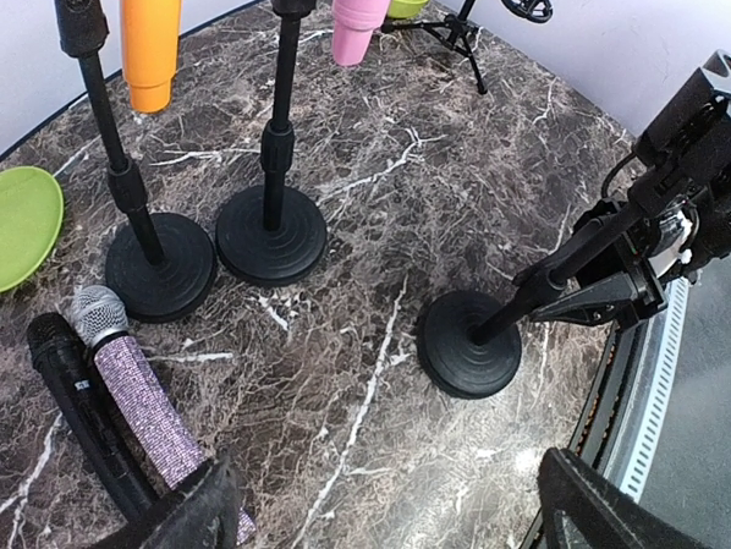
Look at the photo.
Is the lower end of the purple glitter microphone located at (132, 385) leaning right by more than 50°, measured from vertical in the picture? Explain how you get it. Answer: Ends: lower (188, 478); upper (86, 287)
Result: no
